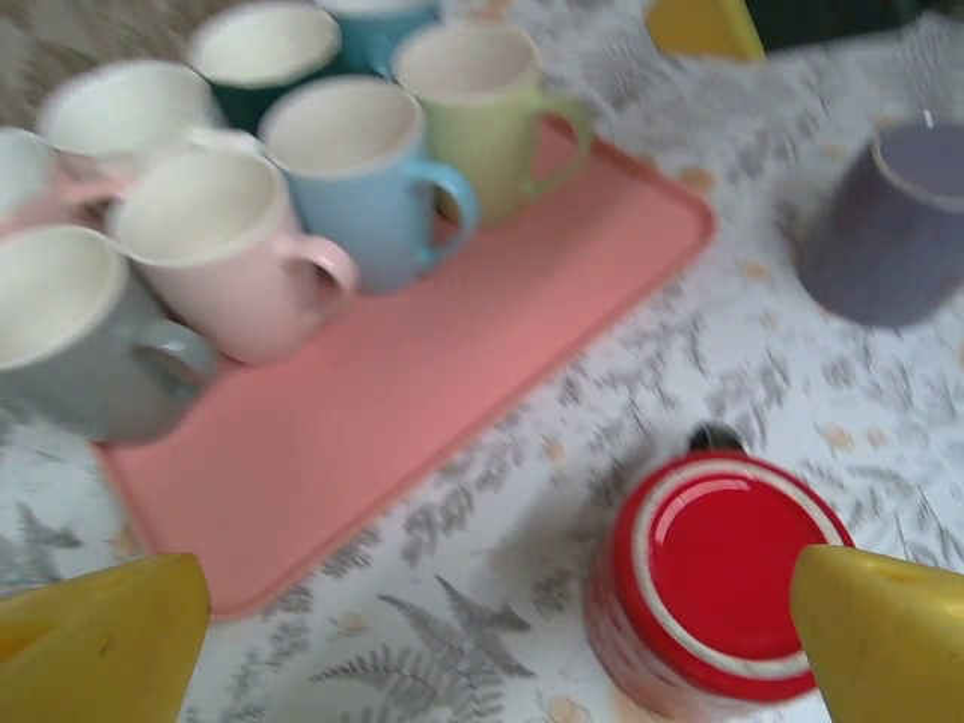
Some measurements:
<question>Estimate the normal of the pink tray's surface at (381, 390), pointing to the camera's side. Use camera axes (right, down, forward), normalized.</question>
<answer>(-0.07, -0.55, -0.84)</answer>
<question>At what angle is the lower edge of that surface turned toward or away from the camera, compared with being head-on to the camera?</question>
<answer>31° toward.</answer>
